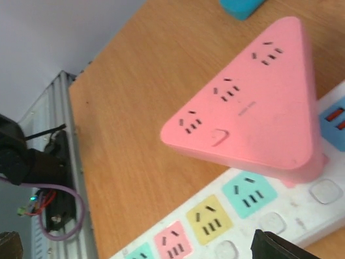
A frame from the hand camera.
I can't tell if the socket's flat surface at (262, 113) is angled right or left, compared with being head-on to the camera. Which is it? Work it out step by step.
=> Normal (right, down, forward): (-0.56, -0.42, -0.71)
Result: left
